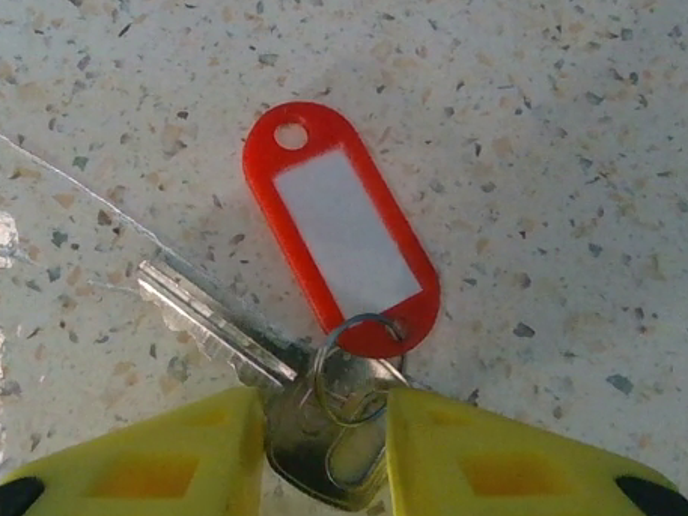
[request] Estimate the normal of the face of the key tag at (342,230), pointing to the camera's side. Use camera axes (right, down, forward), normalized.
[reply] x=0.17, y=-0.19, z=-0.97
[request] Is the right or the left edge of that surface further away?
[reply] the right edge
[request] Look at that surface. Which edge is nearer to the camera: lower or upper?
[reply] the lower edge
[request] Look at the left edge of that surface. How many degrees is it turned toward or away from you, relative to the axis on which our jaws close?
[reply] 8° toward me
